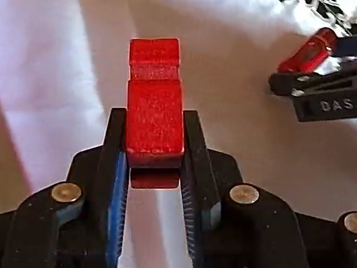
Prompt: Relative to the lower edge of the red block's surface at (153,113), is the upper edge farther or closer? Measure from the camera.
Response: Farther.

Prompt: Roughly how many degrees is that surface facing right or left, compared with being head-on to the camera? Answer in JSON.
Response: {"direction": "right", "degrees": 2}

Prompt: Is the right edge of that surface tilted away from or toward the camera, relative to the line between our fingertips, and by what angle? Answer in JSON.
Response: {"direction": "away", "degrees": 1}

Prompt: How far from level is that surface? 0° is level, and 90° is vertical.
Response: 12 degrees.

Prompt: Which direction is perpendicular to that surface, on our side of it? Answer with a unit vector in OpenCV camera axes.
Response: [0.09, -0.37, -0.93]

